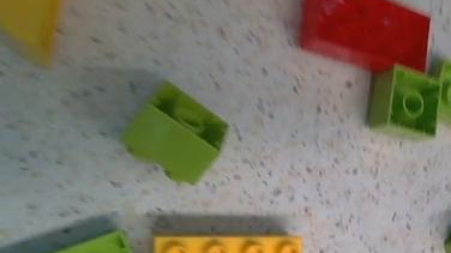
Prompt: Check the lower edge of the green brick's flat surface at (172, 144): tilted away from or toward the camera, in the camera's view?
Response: Away.

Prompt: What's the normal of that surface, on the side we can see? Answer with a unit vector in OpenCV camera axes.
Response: x=-0.15, y=0.29, z=-0.94

